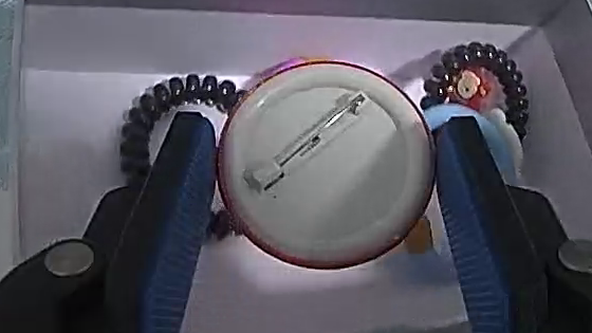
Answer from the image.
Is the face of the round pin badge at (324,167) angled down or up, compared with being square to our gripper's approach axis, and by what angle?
44 degrees up.
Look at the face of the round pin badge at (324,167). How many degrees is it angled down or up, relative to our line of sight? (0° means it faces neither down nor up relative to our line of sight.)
12 degrees up.
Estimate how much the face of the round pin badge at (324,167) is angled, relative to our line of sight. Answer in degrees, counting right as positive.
-6
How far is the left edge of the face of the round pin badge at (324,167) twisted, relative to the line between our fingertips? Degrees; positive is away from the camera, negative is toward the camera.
7
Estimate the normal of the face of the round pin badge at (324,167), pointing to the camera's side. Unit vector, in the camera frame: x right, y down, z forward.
(-0.14, -0.20, -0.97)
